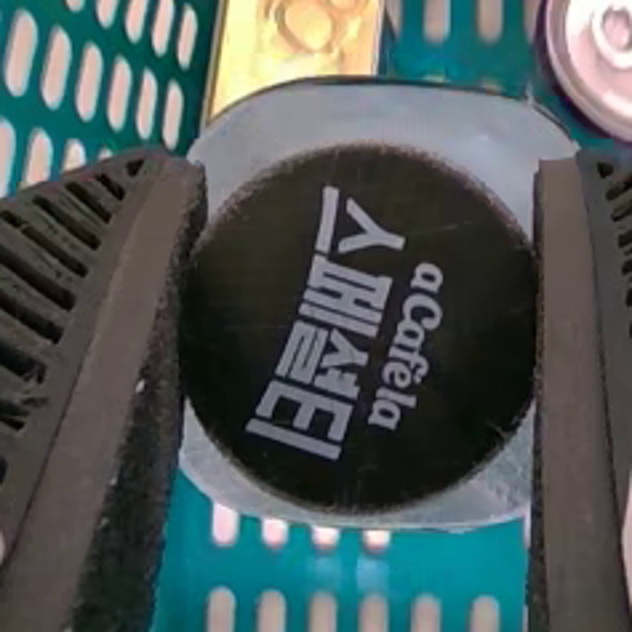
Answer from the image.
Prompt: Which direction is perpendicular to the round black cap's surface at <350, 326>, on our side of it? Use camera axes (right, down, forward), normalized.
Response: [-0.15, 0.02, -0.99]

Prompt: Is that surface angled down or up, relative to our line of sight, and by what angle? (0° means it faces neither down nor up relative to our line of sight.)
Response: Down by 2 degrees

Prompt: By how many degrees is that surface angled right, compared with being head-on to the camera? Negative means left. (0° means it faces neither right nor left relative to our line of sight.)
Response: -7

